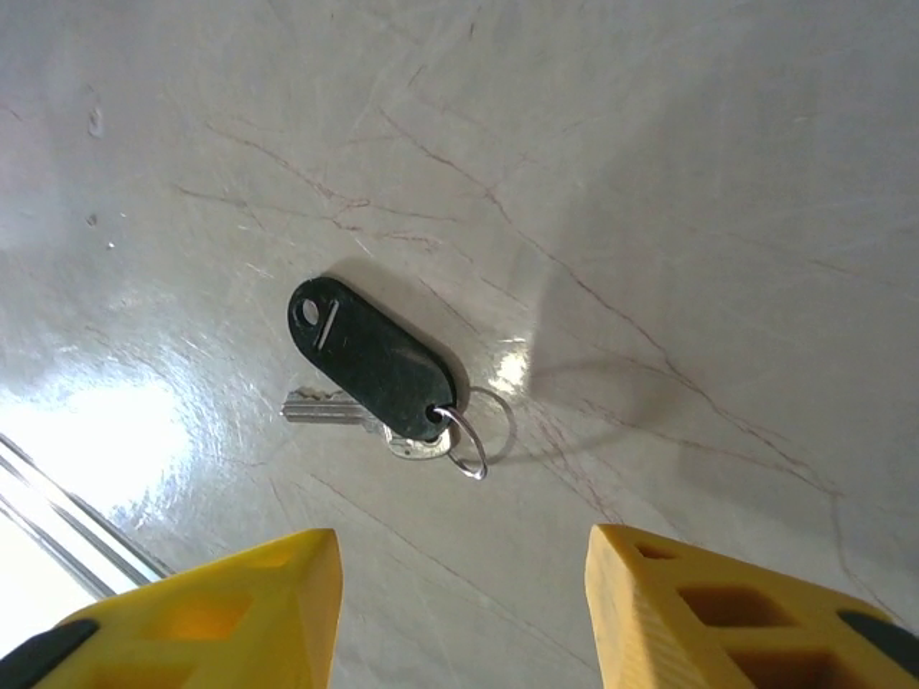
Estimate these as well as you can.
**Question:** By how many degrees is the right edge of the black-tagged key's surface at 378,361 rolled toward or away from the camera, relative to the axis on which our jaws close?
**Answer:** Toward the camera by 27 deg

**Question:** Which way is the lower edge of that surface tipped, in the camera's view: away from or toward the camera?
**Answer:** Away from the camera

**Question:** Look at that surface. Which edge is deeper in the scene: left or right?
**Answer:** The left edge

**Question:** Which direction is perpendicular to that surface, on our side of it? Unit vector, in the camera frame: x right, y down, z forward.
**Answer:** [-0.45, 0.23, -0.86]

